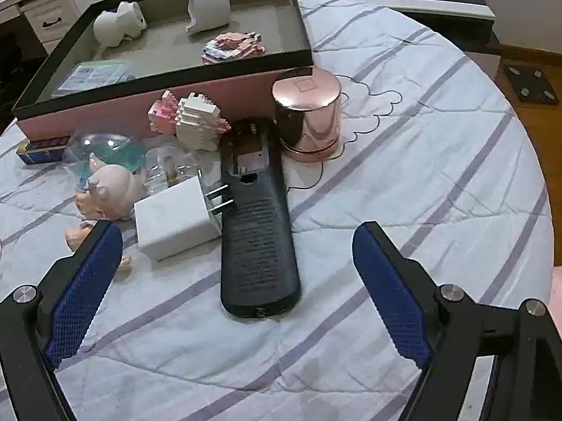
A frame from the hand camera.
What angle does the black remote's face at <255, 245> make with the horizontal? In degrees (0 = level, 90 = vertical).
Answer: 3 deg
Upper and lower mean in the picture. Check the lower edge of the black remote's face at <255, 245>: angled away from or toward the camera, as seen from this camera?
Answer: Toward
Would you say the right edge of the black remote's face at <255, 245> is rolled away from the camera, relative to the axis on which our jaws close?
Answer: No
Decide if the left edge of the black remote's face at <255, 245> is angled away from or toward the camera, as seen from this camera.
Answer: Away
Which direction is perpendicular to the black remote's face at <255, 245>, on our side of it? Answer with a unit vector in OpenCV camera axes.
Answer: (-0.15, -0.48, -0.87)
